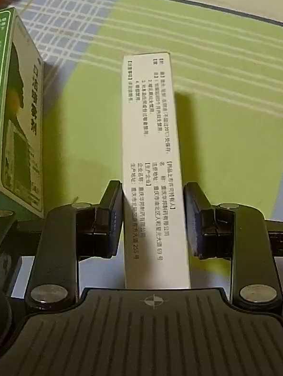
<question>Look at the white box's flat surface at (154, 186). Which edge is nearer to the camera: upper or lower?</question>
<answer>lower</answer>
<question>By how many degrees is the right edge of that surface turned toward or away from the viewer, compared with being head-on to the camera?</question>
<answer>toward by 6°</answer>
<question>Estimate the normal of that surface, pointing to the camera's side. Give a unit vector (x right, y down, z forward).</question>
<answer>[-0.13, -0.37, -0.92]</answer>
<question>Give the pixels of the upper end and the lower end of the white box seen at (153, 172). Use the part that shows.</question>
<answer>(144, 53) and (162, 289)</answer>
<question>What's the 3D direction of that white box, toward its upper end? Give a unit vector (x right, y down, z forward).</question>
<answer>[-0.05, -0.93, 0.38]</answer>
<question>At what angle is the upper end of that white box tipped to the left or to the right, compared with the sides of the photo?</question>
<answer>left by 4°</answer>
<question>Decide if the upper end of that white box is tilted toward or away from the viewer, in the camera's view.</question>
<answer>away</answer>
